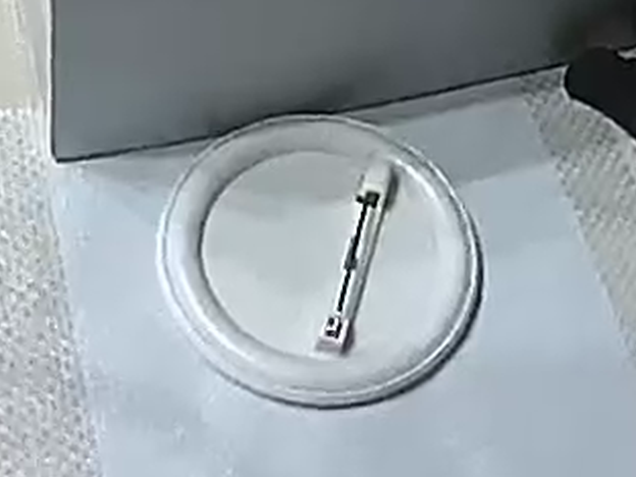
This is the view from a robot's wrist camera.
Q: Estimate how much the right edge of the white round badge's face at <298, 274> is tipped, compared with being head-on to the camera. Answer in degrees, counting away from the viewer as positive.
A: 11
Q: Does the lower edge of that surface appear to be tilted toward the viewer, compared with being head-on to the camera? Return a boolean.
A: true
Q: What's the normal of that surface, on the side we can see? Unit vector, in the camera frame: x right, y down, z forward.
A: (0.18, -0.45, -0.88)
